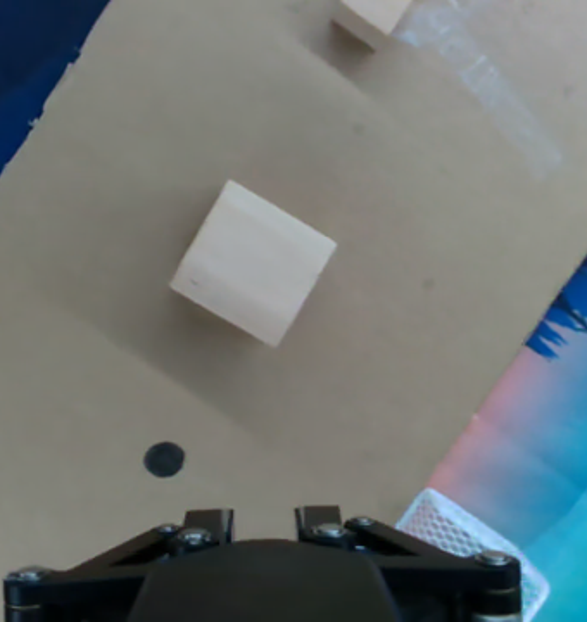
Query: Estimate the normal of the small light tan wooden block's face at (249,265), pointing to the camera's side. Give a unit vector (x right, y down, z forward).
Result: [0.10, 0.12, -0.99]
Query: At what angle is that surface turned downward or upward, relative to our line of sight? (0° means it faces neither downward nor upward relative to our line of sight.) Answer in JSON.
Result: {"direction": "down", "degrees": 3}
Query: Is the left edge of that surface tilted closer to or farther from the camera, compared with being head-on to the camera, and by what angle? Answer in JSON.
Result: {"direction": "closer", "degrees": 2}
